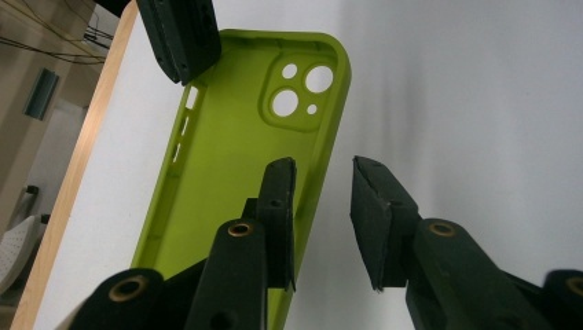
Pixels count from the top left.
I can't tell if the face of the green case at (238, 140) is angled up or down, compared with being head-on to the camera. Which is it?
Up
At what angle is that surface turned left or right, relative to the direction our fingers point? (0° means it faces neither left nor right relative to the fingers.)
Left by 23 degrees
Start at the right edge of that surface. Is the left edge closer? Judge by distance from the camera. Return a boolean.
False
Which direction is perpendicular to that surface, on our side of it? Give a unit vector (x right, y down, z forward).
(-0.36, -0.14, -0.92)
